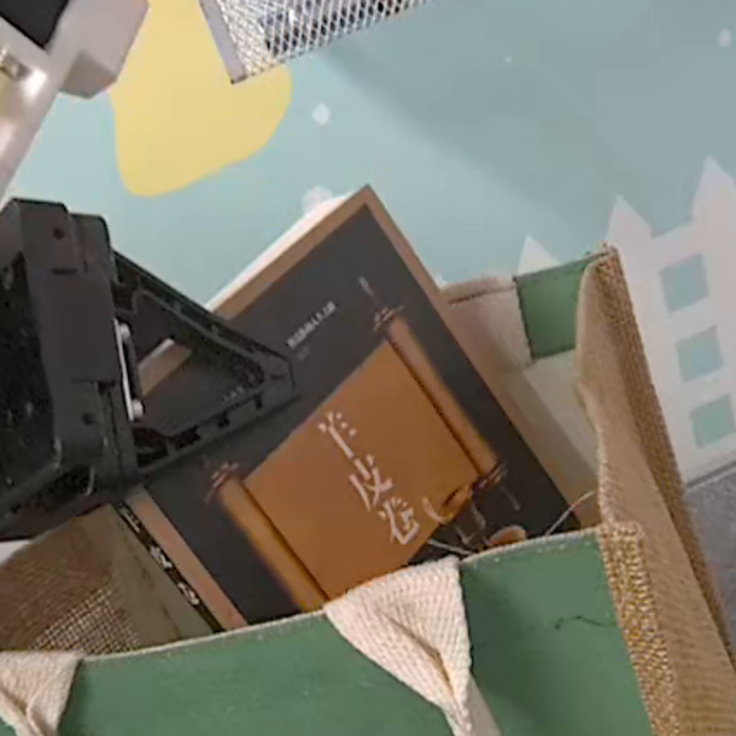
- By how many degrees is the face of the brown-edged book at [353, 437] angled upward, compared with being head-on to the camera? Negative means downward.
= 18
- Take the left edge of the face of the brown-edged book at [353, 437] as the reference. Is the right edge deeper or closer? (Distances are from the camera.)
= deeper
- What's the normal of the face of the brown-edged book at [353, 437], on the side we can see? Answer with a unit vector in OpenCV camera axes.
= x=0.55, y=-0.31, z=-0.78
